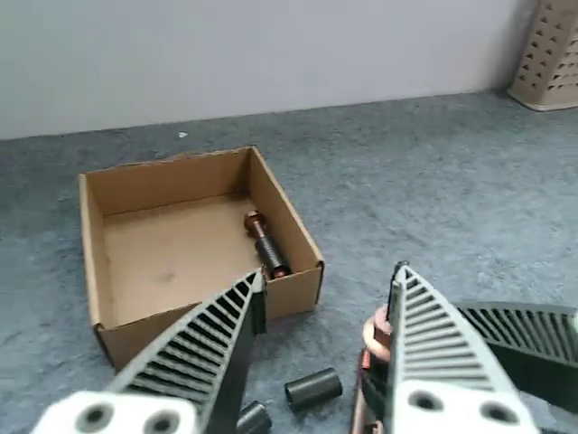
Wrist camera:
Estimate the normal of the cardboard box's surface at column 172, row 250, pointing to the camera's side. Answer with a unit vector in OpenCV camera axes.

[0.08, -0.72, -0.69]

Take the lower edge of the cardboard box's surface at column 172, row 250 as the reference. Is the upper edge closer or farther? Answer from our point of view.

farther

